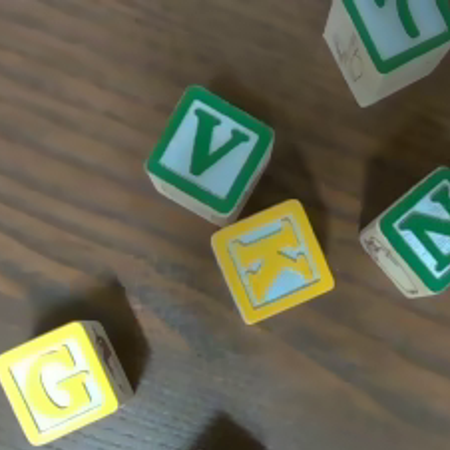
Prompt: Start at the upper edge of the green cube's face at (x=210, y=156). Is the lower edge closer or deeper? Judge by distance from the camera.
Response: Closer

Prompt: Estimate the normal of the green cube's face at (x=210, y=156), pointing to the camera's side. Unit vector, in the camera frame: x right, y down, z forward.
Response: (-0.01, -0.16, -0.99)

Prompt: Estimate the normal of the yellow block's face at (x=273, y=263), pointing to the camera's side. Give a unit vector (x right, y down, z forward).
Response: (-0.01, -0.14, -0.99)

